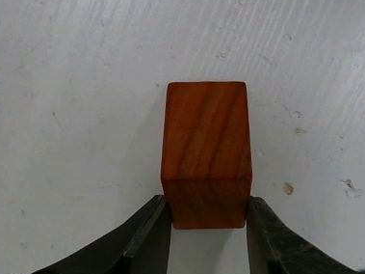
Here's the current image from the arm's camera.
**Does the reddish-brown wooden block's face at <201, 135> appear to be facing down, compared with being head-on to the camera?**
No.

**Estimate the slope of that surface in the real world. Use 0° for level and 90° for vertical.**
37 degrees.

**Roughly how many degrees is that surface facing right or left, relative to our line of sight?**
Left by 1 degree.

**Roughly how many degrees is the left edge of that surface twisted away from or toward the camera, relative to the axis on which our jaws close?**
Toward the camera by 2 degrees.

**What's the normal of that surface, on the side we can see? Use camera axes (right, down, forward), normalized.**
[-0.06, -0.43, -0.90]

